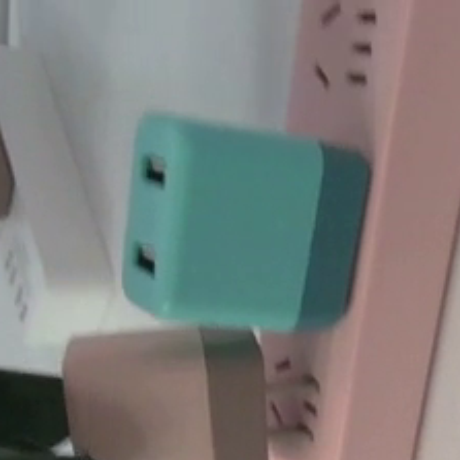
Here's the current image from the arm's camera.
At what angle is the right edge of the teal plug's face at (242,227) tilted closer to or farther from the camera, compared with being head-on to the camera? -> 24 deg farther from the camera
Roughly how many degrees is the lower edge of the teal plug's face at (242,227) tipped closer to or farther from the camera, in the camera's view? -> 7 deg farther from the camera
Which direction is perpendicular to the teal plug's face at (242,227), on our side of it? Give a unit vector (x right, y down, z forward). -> x=0.39, y=0.12, z=-0.91
